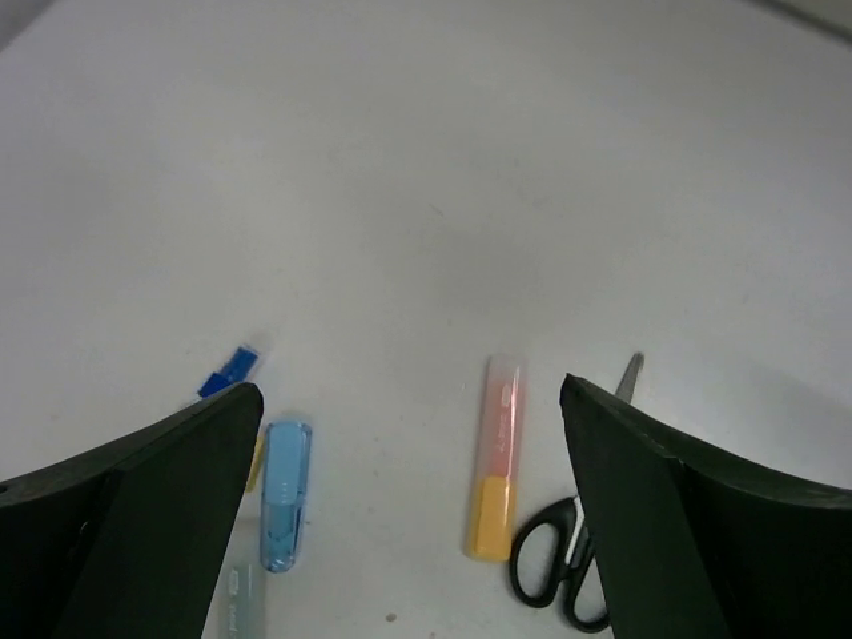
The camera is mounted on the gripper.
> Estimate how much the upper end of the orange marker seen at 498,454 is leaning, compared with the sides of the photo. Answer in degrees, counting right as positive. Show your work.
Ends: upper 508,356; lower 486,560
Result: 6
